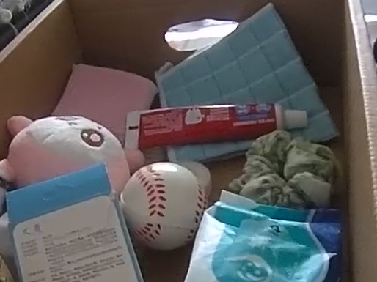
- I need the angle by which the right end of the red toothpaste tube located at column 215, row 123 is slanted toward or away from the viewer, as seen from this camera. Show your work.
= Ends: right column 307, row 115; left column 123, row 133
Axis, left to right (right, down, forward): x=0.98, y=-0.10, z=-0.14
Result: toward the viewer by 6 deg
